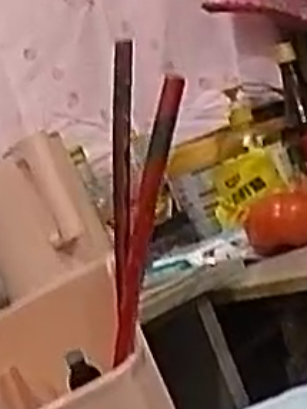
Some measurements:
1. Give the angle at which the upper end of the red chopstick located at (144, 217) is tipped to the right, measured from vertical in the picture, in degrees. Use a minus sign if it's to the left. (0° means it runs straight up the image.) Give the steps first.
Ends: upper (176, 73); lower (120, 364)
Result: 11
